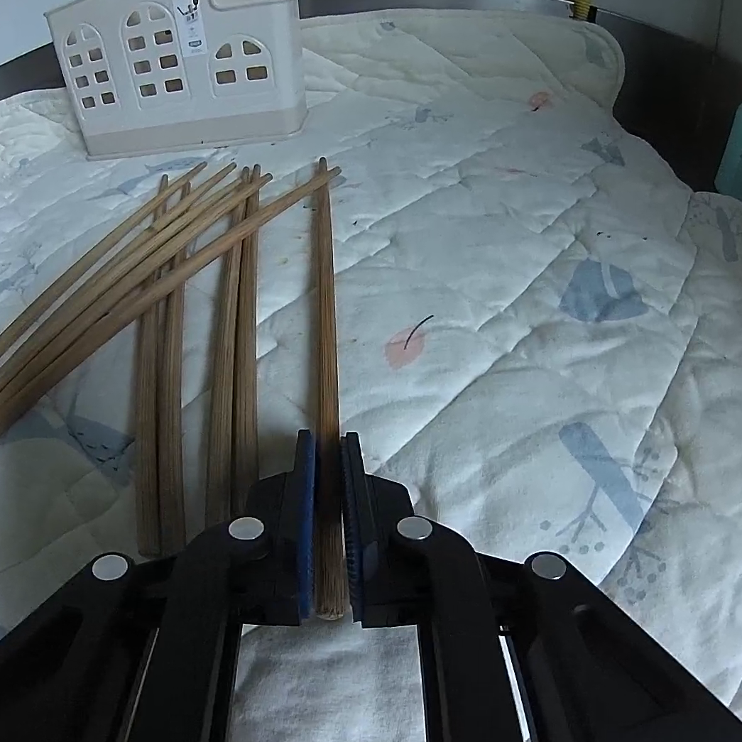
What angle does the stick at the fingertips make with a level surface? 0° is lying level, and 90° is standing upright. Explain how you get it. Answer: Ends: upper 323,187; lower 331,619
Axis, lower to upper (right, down, forward): (-0.08, -0.79, 0.61)
Up: (0.01, -0.60, -0.80)
Result: 1°
